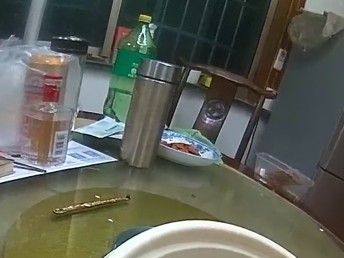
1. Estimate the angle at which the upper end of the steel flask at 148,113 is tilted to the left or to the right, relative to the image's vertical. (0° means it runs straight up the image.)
15 degrees right.
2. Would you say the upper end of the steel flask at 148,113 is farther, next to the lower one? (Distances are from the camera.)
No.
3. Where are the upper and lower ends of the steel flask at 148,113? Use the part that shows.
162,61 and 133,166
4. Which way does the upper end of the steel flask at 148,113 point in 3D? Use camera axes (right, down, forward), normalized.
(0.30, -0.94, -0.17)
